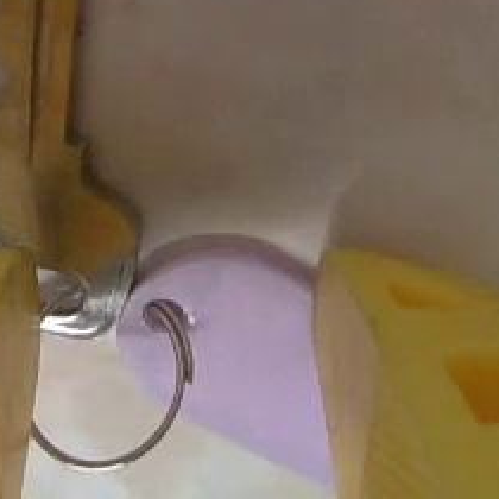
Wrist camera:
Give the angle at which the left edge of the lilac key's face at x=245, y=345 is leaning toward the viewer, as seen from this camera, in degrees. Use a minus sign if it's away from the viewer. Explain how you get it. Normal (right, down, forward): (-0.06, 0.66, -0.75)
Result: -6
